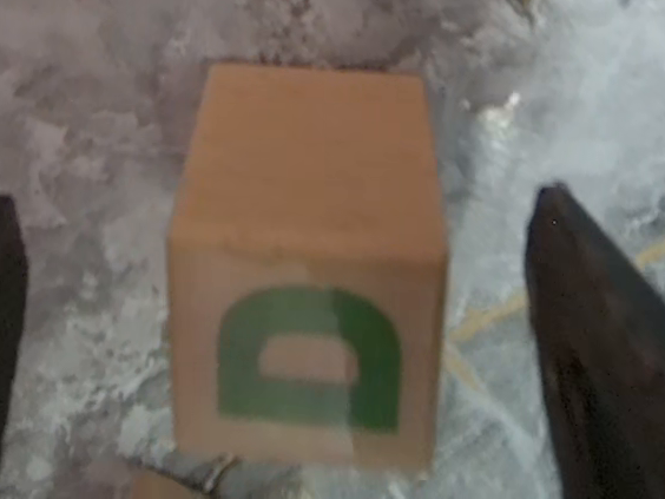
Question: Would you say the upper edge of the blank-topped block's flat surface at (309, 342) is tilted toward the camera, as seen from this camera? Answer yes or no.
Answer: yes

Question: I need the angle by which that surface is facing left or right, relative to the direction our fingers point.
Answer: 6° left

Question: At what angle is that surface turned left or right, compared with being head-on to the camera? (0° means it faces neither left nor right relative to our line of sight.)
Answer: 6° left

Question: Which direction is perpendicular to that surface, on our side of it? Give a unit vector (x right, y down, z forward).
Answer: (-0.04, 0.67, -0.74)

